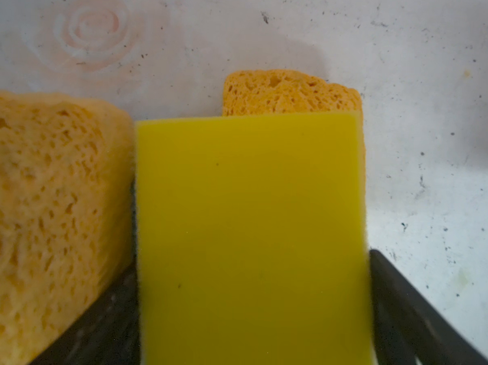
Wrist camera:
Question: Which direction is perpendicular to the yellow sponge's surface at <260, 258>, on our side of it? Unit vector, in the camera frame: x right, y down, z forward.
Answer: (0.03, 0.18, -0.98)

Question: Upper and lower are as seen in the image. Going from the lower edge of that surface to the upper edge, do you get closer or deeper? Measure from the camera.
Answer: Closer.

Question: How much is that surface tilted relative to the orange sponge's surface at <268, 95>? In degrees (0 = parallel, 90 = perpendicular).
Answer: 5 deg.

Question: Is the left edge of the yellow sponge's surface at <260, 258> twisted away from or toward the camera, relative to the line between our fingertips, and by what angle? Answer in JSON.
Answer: {"direction": "toward", "degrees": 4}

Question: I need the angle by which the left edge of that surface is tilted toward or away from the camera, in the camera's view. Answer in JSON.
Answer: {"direction": "toward", "degrees": 5}

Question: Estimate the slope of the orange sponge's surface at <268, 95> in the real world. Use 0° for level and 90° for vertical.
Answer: 7 deg.

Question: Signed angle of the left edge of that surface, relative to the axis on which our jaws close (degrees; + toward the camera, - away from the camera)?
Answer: 3

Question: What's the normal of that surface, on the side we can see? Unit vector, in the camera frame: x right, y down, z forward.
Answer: (0.01, 0.09, -1.00)

